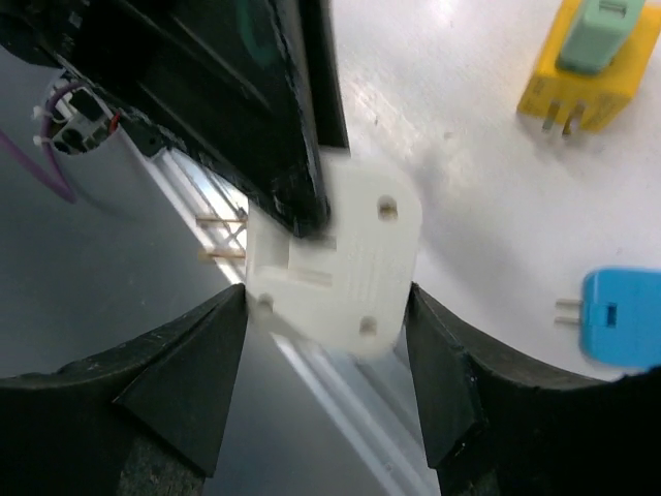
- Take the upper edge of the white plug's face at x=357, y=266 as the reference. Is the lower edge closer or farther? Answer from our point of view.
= Farther.
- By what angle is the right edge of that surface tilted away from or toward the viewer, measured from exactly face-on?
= Toward the viewer by 6 deg.
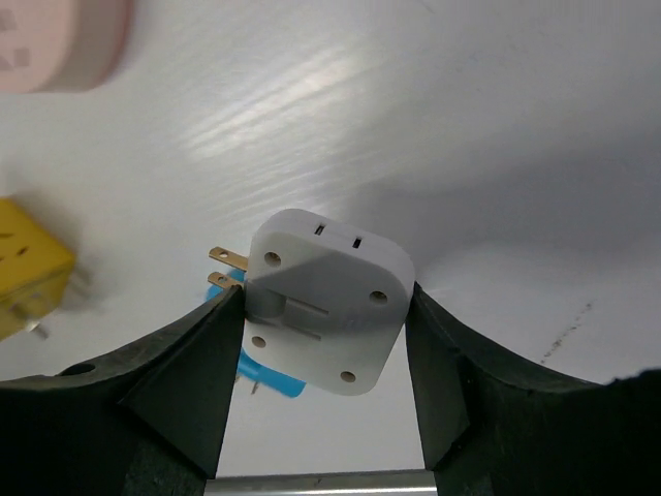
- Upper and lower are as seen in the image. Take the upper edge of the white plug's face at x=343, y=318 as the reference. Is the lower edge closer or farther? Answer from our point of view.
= Farther.
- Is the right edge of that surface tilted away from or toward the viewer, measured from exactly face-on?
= Toward the viewer.
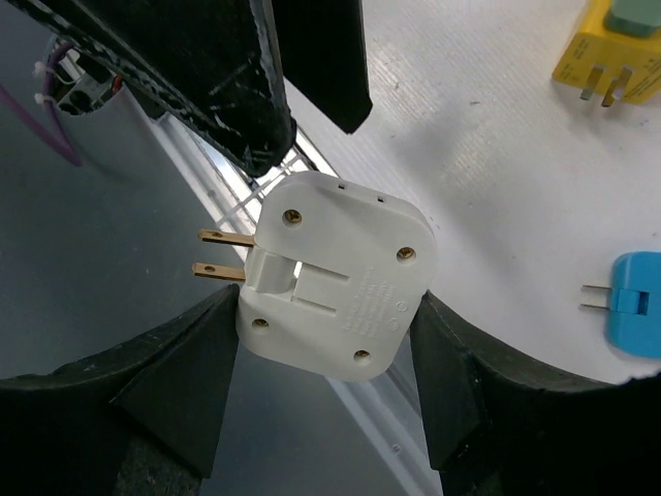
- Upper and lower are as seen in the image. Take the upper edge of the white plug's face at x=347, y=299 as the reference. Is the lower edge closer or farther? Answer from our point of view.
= Farther.
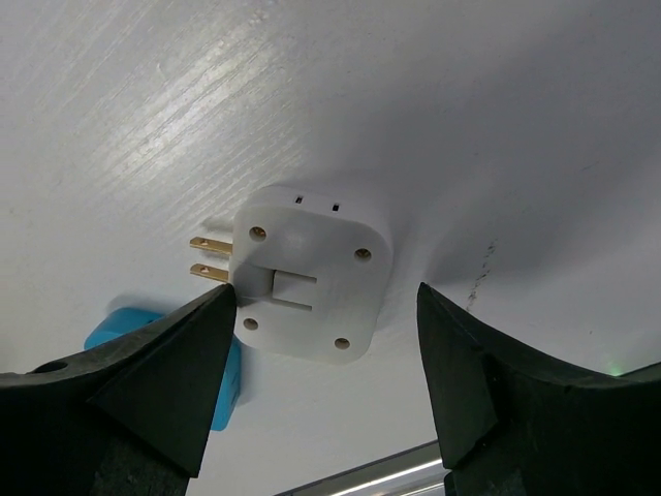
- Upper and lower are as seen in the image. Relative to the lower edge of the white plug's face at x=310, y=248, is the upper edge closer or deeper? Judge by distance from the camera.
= Closer.
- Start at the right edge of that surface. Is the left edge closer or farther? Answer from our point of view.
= Farther.
